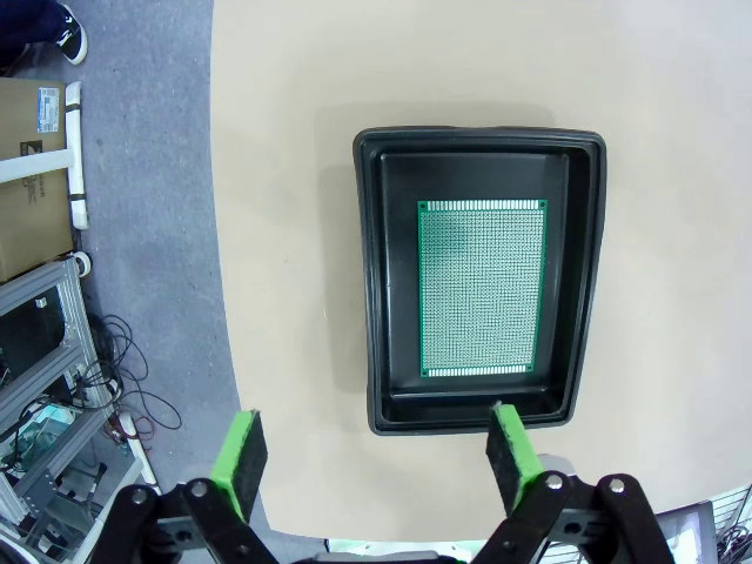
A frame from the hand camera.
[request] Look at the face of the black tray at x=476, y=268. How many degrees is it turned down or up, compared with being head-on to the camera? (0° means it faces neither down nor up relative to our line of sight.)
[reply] 18° down
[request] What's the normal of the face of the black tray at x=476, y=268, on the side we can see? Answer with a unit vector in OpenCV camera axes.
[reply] x=-0.05, y=0.34, z=-0.94
